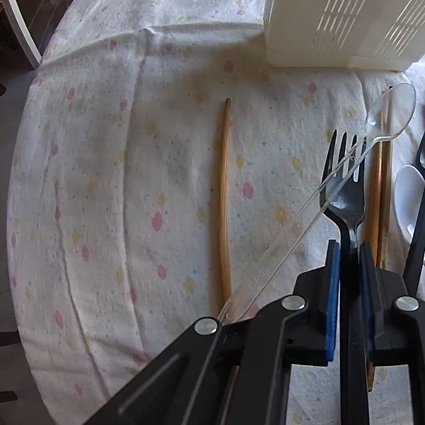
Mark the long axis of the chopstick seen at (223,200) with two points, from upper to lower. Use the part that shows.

(230,99) and (228,302)

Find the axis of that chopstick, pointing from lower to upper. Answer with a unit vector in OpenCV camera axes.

(0.02, -0.98, 0.21)

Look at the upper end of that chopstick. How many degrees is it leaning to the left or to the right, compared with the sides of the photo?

0 degrees.

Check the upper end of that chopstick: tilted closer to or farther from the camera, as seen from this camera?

Farther from the camera.

